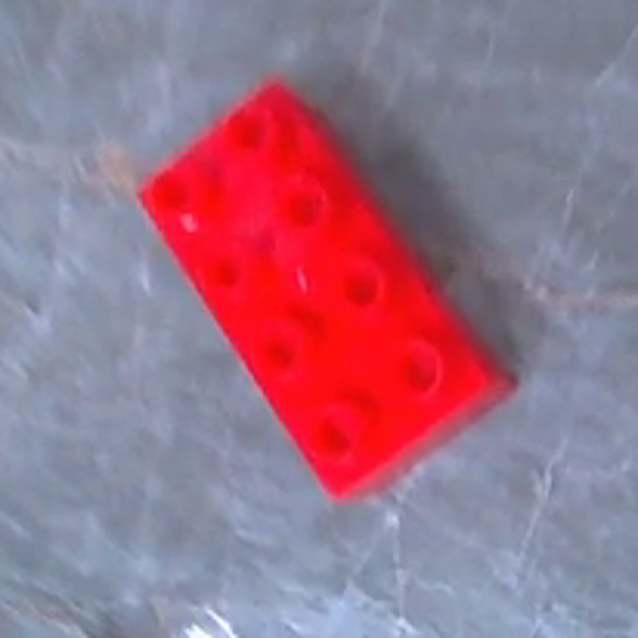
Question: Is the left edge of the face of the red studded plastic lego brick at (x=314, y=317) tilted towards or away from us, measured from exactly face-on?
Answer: Away.

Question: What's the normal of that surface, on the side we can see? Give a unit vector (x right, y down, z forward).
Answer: (-0.37, -0.09, -0.92)

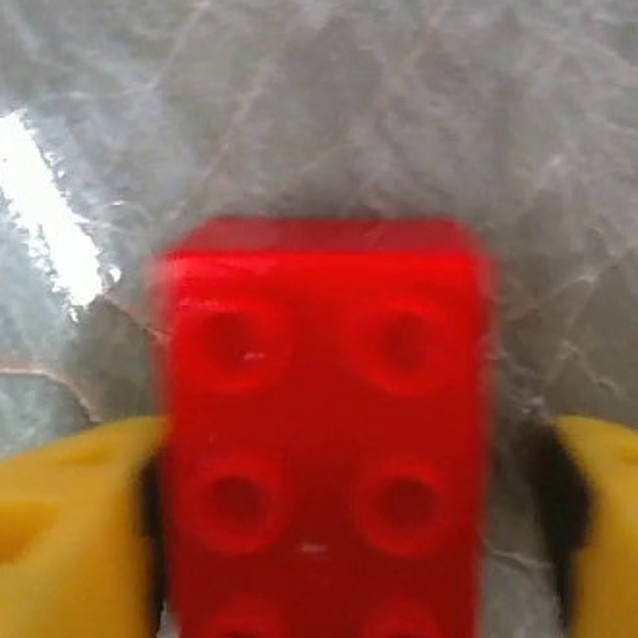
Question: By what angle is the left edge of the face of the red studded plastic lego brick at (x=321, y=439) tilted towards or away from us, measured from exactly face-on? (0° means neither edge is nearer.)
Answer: Away by 5°.

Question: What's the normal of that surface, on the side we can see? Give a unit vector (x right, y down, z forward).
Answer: (-0.08, 0.31, -0.95)

